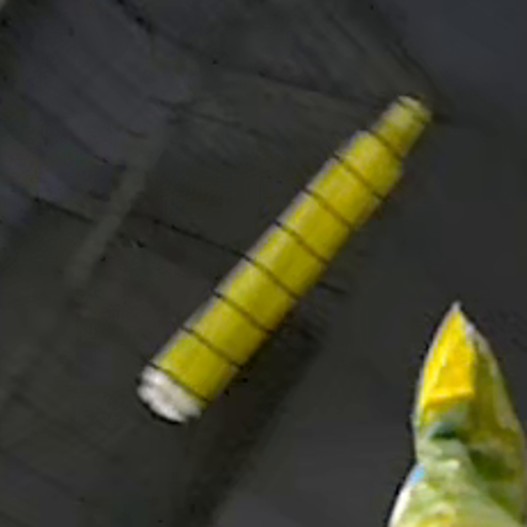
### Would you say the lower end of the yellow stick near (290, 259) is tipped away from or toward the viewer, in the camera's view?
toward

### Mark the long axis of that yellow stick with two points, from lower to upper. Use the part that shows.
(154, 419) and (424, 101)

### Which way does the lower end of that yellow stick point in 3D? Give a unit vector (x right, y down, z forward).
x=-0.63, y=0.70, z=-0.32

